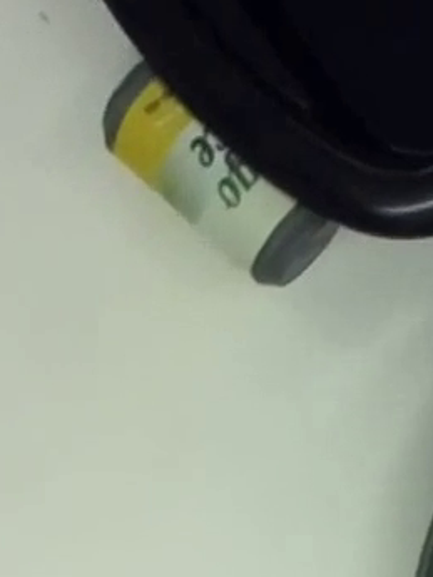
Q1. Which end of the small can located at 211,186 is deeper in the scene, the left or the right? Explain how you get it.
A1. Ends: right 305,271; left 112,95
Axis, left to right (right, down, forward): (0.73, 0.65, -0.21)
Result: Left.

